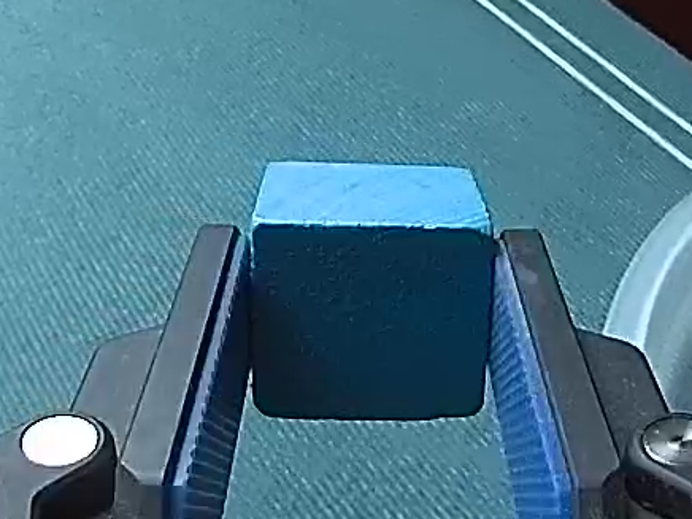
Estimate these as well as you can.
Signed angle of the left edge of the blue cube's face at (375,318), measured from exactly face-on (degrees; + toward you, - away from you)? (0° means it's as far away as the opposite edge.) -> 2
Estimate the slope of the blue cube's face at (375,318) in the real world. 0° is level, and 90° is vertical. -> 68°
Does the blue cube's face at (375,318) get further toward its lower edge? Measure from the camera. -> Yes
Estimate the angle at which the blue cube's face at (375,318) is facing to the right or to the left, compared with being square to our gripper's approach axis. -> 0°
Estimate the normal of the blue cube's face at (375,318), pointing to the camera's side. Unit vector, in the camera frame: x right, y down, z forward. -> [0.00, 0.50, -0.87]
